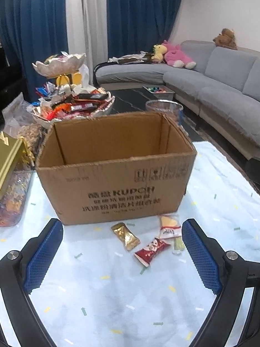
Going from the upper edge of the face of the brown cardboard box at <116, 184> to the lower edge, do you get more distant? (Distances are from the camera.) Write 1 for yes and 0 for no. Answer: 1
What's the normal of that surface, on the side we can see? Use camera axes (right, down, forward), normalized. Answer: (0.16, 0.69, -0.71)
